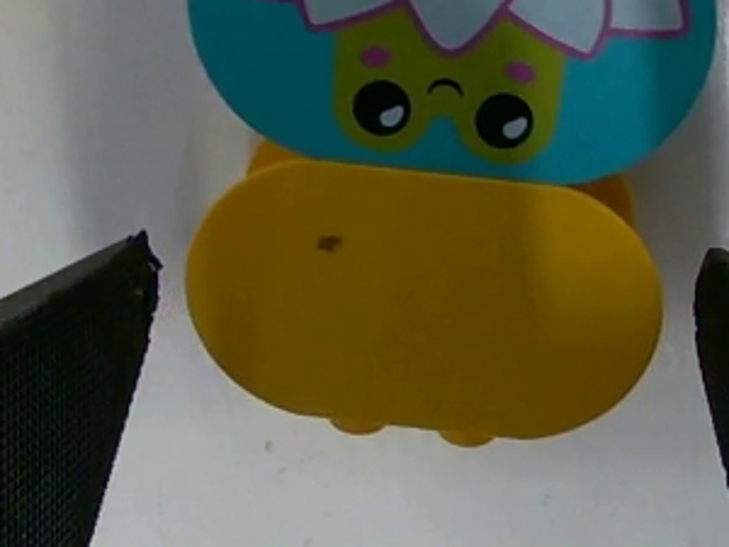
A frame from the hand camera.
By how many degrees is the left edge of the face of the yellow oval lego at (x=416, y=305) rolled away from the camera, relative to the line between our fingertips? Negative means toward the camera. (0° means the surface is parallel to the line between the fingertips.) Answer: 2
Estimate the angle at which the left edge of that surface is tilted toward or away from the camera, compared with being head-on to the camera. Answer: 5° away
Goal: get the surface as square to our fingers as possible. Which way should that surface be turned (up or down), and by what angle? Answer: Turn it 32° down
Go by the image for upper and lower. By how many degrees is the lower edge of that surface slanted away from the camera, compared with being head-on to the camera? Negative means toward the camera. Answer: 28
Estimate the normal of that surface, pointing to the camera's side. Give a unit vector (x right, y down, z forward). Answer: (-0.13, 0.44, -0.89)
